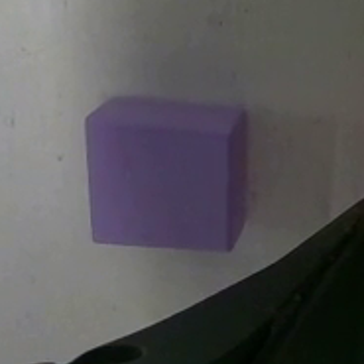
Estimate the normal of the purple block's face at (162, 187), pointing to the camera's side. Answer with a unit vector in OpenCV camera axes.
[-0.28, 0.37, -0.89]
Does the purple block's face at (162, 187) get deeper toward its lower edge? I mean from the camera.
Yes
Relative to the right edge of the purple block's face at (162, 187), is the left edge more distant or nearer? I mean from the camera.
More distant
